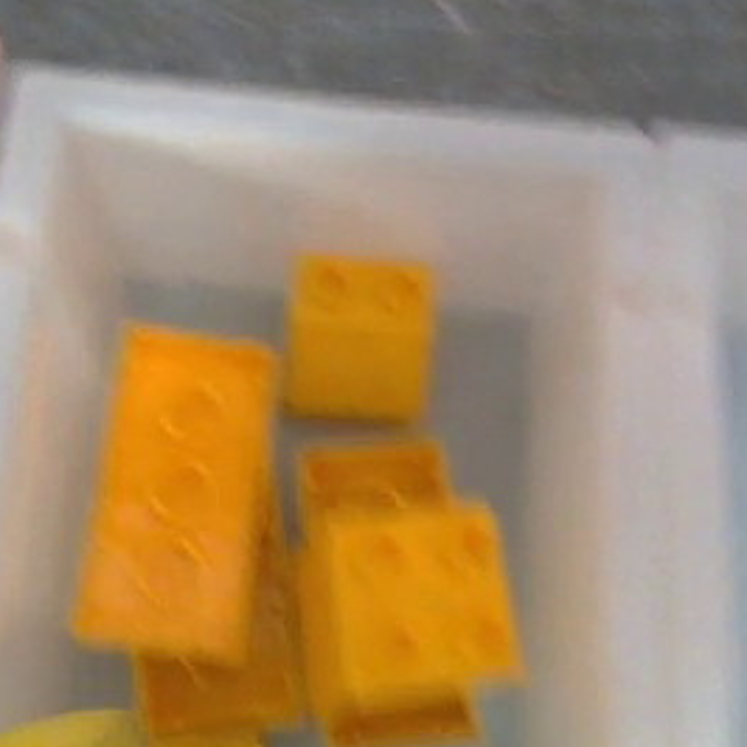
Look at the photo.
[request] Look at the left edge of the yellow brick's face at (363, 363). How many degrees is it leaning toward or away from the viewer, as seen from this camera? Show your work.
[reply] Normal (right, down, forward): x=0.01, y=0.46, z=-0.89
Result: 0°
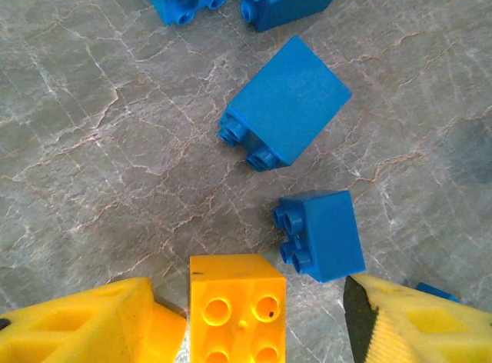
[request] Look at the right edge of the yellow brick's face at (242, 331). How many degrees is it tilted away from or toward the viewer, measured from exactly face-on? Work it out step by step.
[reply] Normal (right, down, forward): x=0.19, y=-0.10, z=-0.98
Result: Away by 11°
